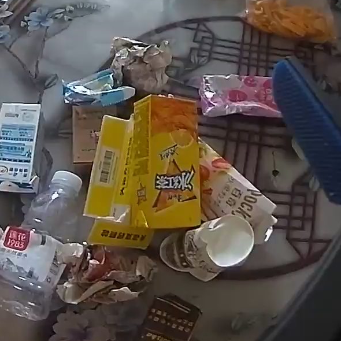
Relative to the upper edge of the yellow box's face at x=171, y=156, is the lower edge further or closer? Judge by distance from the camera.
closer

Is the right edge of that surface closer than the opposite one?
no

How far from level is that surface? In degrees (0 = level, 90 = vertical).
31 degrees

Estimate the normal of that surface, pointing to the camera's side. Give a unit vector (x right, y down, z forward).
(0.51, -0.14, -0.85)

